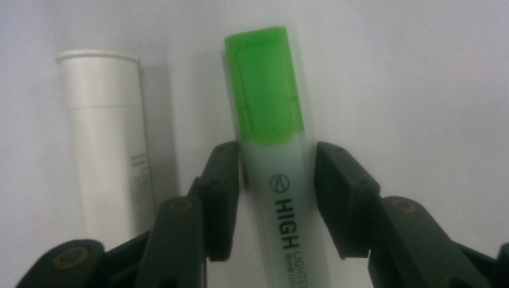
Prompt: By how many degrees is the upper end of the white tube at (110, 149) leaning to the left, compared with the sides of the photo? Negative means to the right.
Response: 6

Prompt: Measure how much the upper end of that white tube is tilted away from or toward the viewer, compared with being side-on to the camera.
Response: toward the viewer by 5°

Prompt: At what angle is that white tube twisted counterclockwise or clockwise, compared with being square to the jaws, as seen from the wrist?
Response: counterclockwise by 4°

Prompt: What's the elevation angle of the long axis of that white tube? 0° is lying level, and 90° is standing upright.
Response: 3°

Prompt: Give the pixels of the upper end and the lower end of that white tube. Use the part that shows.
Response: (99, 50) and (121, 245)

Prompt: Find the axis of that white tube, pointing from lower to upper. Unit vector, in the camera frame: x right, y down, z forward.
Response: x=-0.05, y=-0.99, z=-0.10

